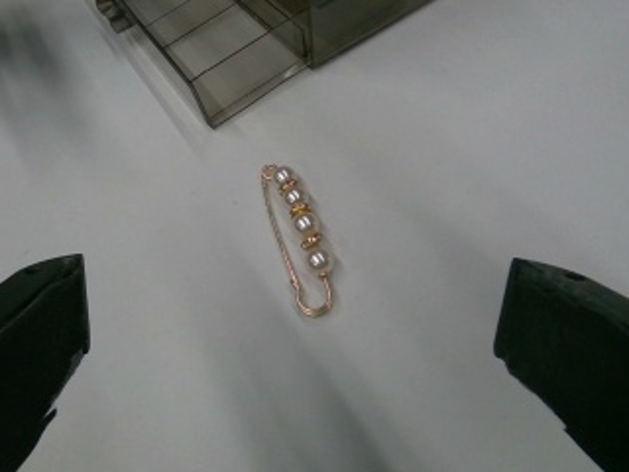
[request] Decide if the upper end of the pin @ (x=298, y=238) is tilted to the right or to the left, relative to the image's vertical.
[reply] To the left.
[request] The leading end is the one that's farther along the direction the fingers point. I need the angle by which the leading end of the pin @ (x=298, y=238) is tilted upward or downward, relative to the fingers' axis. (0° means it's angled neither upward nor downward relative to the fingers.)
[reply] 44° upward.
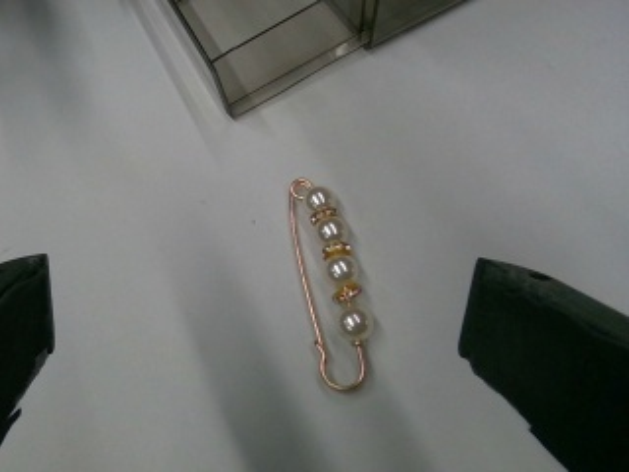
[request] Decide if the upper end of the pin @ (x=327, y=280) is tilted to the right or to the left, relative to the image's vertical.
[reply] To the left.
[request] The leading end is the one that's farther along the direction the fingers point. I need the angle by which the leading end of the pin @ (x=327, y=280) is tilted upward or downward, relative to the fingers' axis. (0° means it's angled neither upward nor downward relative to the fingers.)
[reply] 50° upward.
